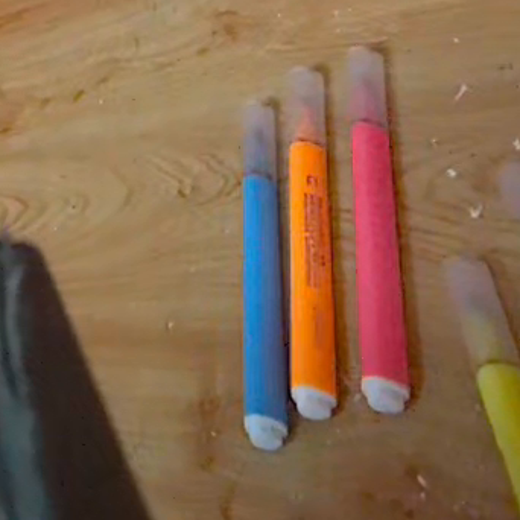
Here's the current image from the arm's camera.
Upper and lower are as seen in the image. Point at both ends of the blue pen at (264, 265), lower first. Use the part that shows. (267, 450) and (260, 101)
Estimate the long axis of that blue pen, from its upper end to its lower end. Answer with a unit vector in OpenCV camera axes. x=-0.05, y=0.87, z=-0.50
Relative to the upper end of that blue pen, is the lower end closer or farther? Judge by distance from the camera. closer
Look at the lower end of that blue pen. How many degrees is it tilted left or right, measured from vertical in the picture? 1° right
